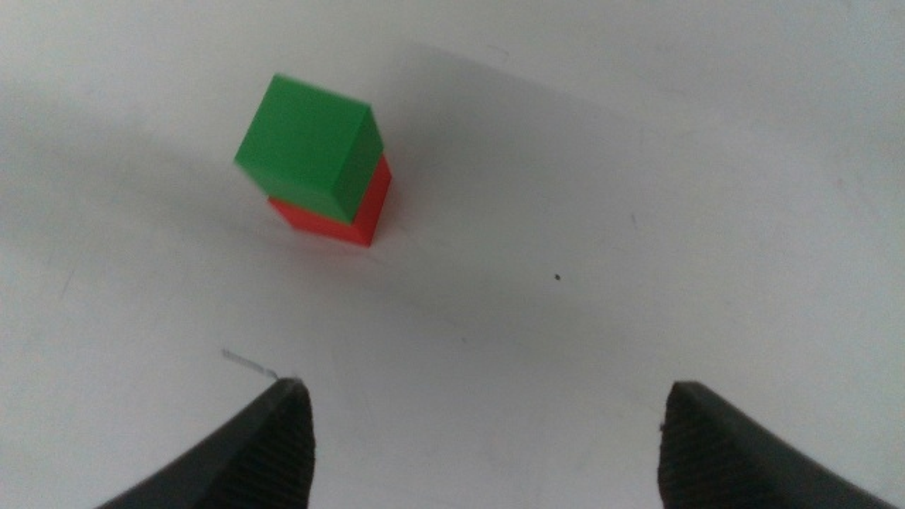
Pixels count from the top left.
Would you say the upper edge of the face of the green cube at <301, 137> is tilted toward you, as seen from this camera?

No

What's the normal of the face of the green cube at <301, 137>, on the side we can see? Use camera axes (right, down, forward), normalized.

[0.02, -0.28, -0.96]

